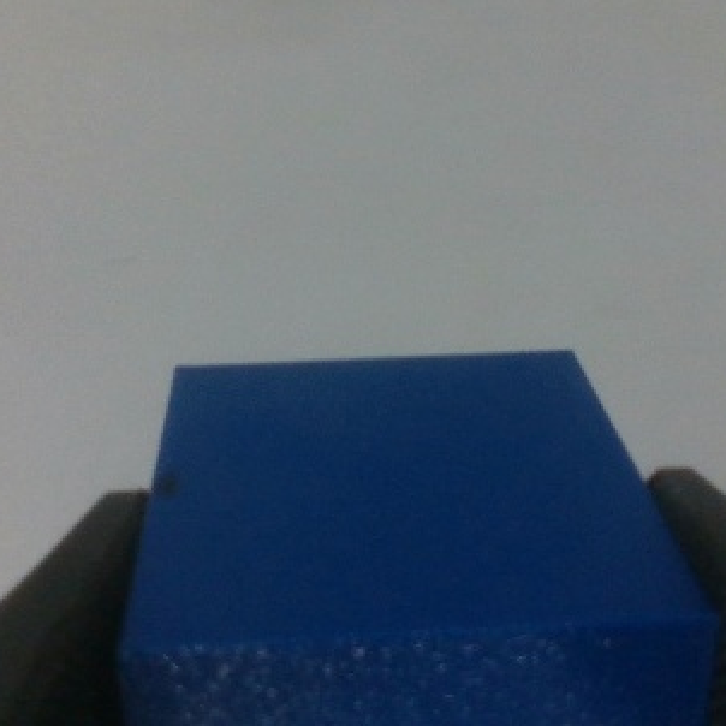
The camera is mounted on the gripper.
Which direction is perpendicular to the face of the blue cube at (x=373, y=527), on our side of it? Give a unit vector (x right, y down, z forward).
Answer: x=0.06, y=-0.90, z=-0.42
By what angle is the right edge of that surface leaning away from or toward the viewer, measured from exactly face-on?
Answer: Away from the viewer by 7°.
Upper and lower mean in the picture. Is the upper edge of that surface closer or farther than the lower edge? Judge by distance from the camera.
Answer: Farther.
